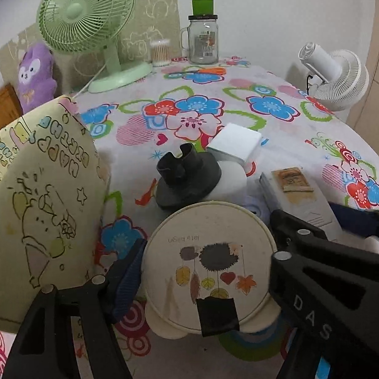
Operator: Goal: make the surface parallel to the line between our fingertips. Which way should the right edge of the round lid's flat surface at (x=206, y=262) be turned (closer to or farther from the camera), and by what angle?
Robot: turn it farther from the camera by 12°
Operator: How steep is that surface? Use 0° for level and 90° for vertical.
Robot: 10°
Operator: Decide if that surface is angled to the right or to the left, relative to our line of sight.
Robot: left
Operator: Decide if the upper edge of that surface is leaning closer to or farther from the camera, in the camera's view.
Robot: farther
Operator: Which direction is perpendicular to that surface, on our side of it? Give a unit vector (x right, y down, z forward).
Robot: (-0.26, -0.60, -0.76)
